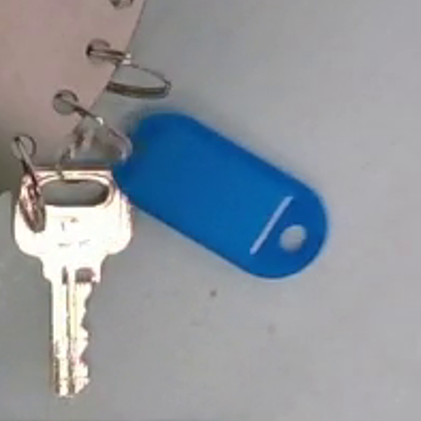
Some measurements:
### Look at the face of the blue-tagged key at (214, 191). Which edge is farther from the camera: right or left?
The right edge

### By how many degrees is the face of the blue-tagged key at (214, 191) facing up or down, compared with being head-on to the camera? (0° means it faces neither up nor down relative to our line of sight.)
6 deg down

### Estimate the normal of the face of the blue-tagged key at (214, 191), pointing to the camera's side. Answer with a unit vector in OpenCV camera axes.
[0.34, 0.12, -0.93]

